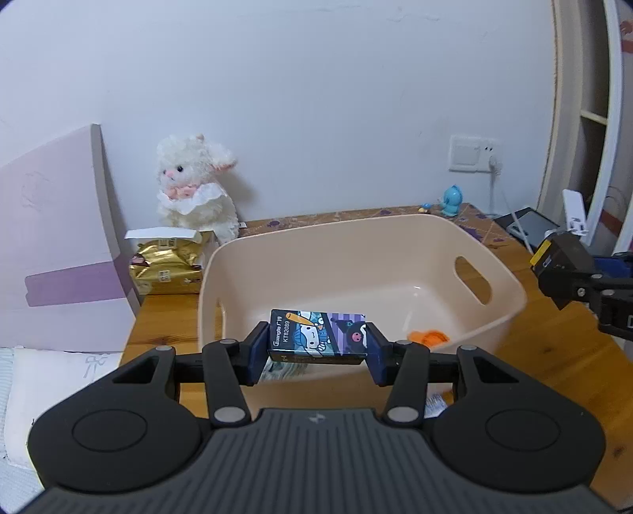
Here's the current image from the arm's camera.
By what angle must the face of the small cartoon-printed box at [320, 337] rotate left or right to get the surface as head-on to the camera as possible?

turn it left by 9°

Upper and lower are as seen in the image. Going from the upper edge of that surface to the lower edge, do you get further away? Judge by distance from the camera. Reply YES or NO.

NO

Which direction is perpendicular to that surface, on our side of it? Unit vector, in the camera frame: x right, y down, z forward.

(0.13, -0.61, -0.78)

